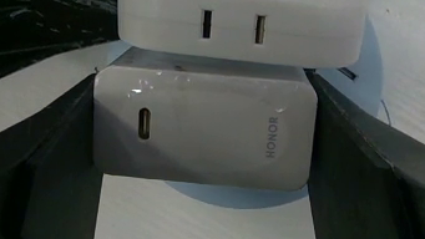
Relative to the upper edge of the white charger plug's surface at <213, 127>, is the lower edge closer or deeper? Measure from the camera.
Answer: deeper
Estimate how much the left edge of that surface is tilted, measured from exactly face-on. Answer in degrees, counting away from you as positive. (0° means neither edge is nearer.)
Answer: 4
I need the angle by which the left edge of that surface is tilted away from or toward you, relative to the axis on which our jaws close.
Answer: away from me by 5°
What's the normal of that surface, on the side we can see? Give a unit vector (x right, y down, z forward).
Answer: x=-0.08, y=0.31, z=-0.95
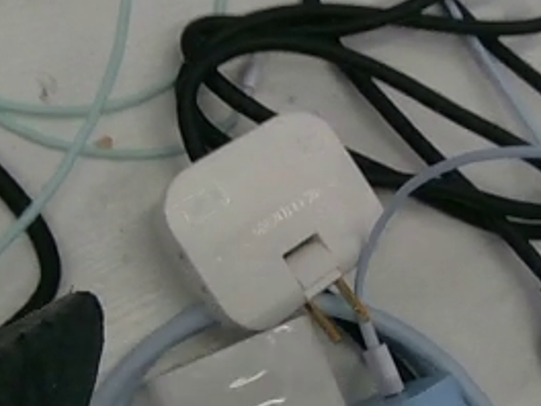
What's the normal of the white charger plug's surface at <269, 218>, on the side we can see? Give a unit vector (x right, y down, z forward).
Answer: x=0.23, y=-0.14, z=-0.96
